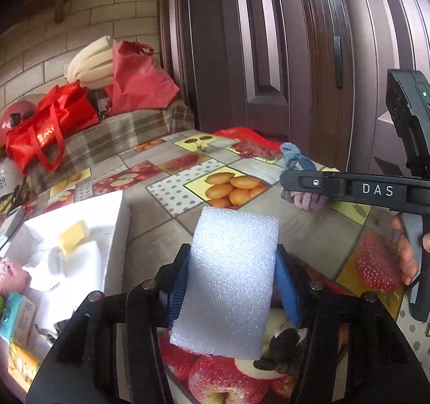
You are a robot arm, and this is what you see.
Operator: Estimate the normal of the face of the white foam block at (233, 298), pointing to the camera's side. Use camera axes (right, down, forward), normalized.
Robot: (-0.01, -0.43, -0.90)
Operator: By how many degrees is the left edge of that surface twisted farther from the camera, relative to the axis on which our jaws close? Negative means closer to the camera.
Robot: -3
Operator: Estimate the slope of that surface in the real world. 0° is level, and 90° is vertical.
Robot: 30 degrees
